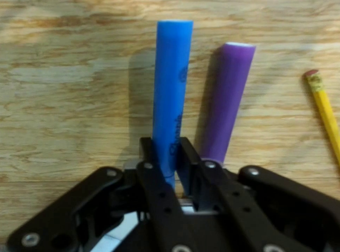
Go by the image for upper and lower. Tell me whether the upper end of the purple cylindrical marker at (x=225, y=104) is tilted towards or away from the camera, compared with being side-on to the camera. Towards the camera
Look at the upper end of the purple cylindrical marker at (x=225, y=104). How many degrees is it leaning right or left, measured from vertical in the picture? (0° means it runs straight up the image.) 13 degrees right
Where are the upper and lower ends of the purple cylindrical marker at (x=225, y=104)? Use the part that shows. (x=239, y=42) and (x=212, y=160)
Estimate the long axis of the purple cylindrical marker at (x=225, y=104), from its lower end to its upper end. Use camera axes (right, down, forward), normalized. [0.13, -0.91, -0.40]
